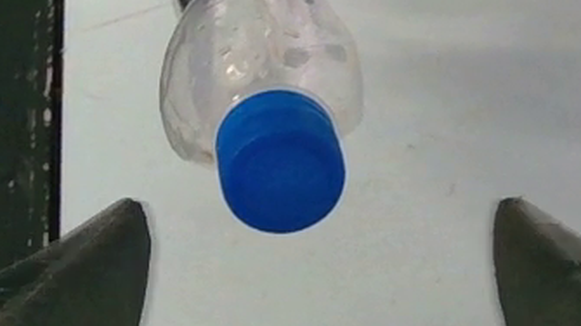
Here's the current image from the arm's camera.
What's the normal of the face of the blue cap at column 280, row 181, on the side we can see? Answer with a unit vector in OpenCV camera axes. (0.13, 0.39, -0.91)
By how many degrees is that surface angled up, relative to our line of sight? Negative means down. -25
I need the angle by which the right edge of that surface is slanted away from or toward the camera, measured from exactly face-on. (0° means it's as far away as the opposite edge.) 8 deg away
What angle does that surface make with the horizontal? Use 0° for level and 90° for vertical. 41 deg
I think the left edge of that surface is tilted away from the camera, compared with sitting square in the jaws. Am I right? no
